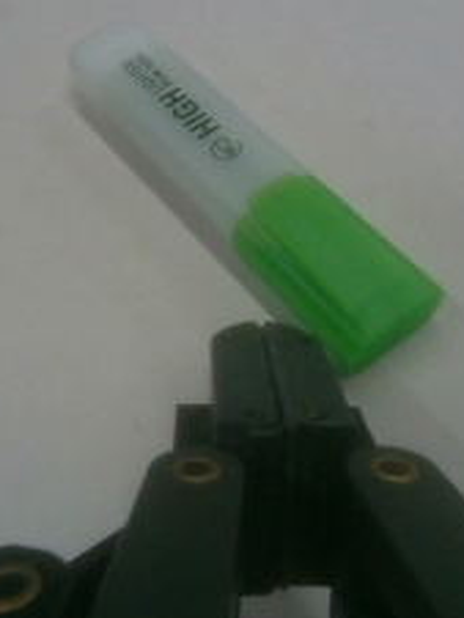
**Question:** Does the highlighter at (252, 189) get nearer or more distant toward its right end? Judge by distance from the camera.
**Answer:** nearer

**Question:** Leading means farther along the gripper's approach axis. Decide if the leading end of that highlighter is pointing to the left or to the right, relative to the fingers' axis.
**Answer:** to the left

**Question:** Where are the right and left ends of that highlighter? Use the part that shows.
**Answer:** (406, 339) and (86, 30)

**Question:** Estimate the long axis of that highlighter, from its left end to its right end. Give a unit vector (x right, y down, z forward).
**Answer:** (0.60, 0.68, -0.43)

